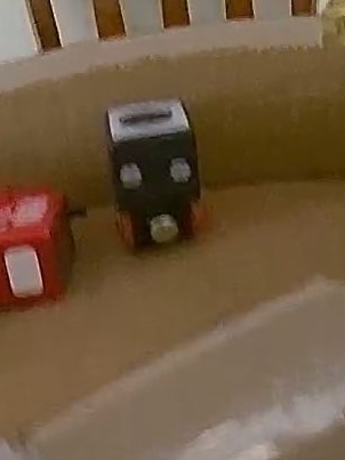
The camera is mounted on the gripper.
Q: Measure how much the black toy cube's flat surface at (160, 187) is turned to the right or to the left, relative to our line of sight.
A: 0 degrees
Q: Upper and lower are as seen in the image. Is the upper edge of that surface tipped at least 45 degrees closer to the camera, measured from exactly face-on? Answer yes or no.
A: no
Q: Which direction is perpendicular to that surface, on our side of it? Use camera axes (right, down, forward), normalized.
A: (0.02, 0.49, -0.87)
